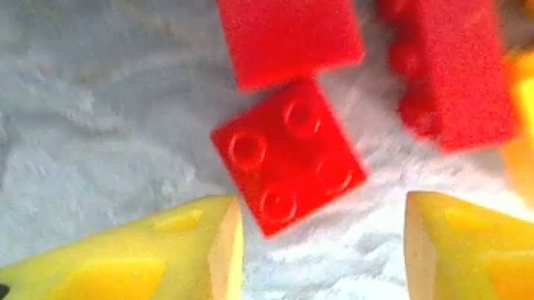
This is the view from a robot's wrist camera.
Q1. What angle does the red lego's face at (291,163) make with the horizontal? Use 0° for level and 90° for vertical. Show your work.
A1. Normal (right, down, forward): (-0.06, 0.21, -0.98)
Up: (-0.03, 0.18, -0.98)
Result: 2°

